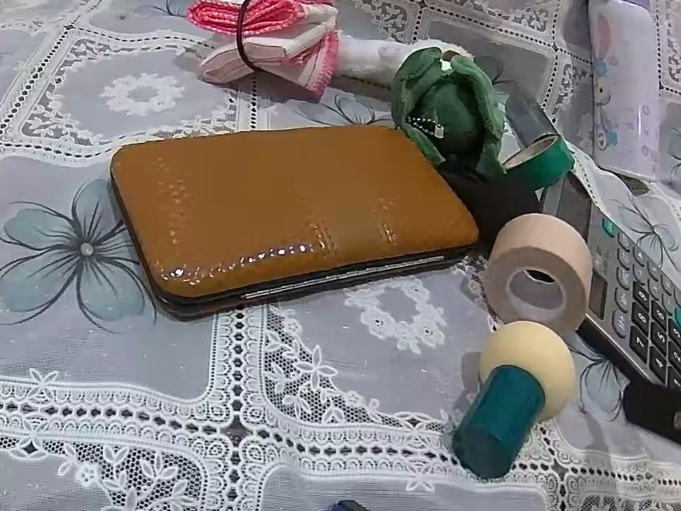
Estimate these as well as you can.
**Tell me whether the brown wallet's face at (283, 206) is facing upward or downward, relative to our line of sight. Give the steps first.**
Normal (right, down, forward): (0.34, -0.61, -0.71)
Result: up

